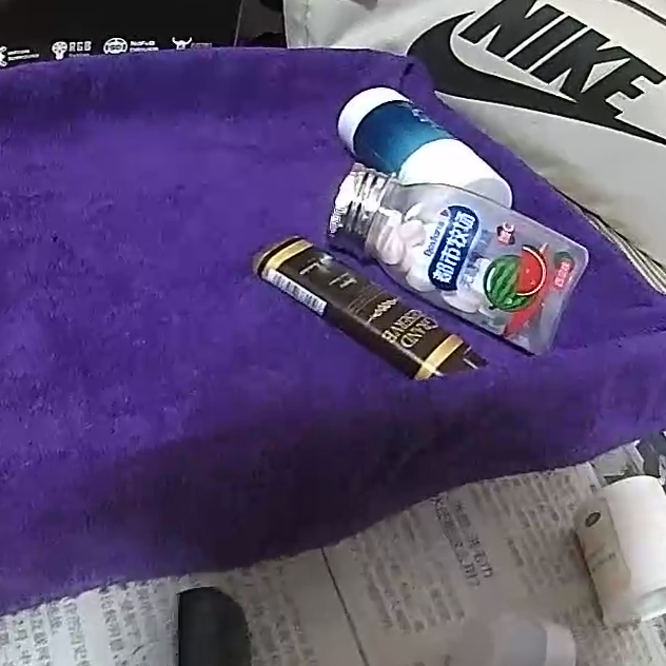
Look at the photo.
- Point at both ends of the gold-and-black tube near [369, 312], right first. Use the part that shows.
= [473, 383] and [262, 247]
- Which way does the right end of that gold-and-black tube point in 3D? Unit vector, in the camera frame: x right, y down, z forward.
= [0.80, 0.53, -0.27]
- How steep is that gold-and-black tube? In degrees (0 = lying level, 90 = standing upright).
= 2 degrees
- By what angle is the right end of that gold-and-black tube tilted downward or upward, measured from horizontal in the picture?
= Down by 33 degrees
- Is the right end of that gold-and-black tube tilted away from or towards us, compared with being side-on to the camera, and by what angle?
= Towards by 15 degrees
